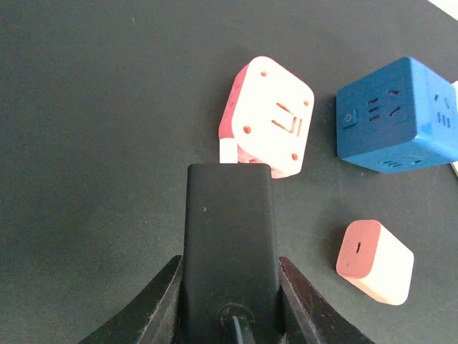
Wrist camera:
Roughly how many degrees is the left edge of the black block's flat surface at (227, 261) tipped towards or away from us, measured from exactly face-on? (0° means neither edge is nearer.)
2° towards

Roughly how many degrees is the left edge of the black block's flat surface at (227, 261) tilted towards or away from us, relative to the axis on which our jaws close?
3° towards

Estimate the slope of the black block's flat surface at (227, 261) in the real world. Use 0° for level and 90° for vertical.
29°

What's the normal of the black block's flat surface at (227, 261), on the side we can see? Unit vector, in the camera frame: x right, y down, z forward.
[0.04, -0.39, -0.92]

